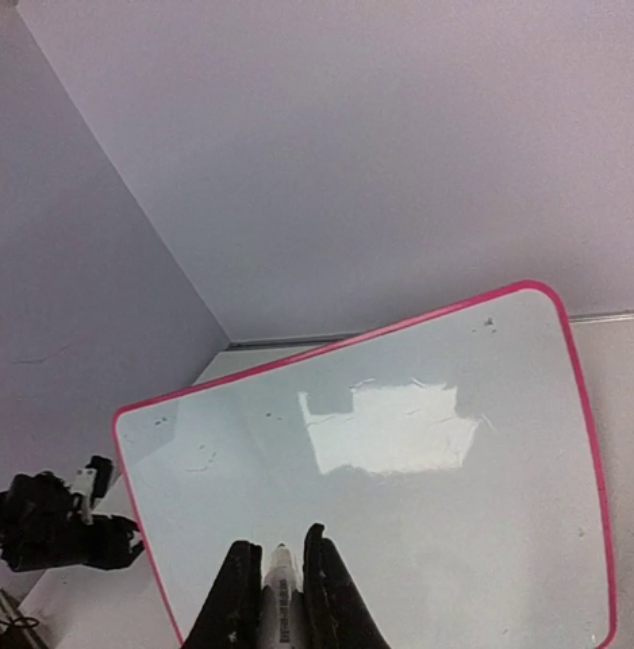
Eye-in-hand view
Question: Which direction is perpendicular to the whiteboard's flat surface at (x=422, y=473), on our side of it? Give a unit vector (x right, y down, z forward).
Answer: [-0.37, 0.02, -0.93]

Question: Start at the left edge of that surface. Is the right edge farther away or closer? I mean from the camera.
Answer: closer

